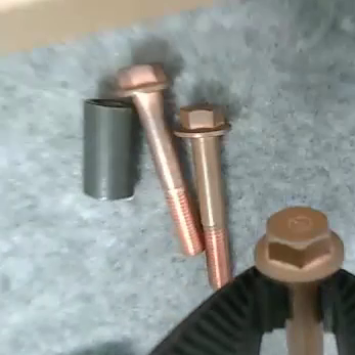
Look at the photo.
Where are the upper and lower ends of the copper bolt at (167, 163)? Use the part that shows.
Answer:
(137, 65) and (195, 254)
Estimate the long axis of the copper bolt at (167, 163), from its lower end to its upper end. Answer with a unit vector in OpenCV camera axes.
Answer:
x=-0.26, y=-0.92, z=-0.29
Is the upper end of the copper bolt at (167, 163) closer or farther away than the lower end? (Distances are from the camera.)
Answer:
Closer.
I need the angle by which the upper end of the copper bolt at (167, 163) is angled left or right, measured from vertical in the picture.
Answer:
Left by 17 degrees.
